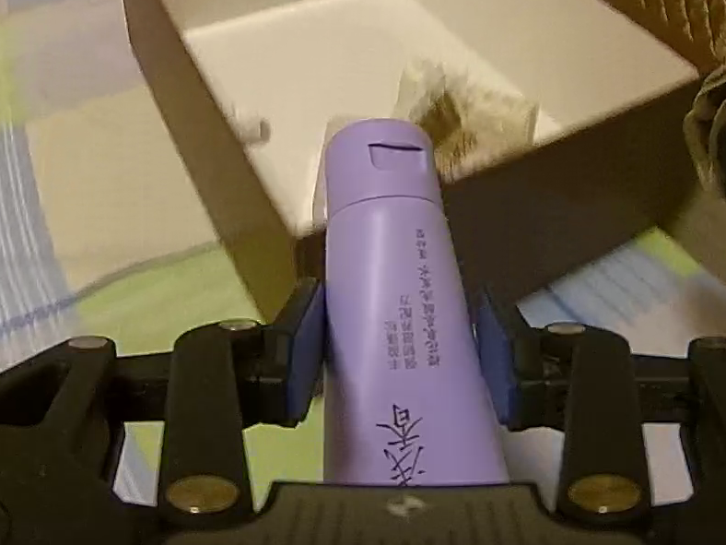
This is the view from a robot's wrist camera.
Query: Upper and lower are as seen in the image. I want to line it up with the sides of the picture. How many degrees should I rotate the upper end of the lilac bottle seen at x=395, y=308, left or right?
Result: turn it right by 6 degrees
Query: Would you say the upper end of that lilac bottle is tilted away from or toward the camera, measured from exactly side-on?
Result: away
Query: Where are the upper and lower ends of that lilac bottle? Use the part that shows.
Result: x=375, y=118 and x=417, y=496
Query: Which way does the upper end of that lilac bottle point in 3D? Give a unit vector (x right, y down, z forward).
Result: x=-0.06, y=-0.80, z=0.60
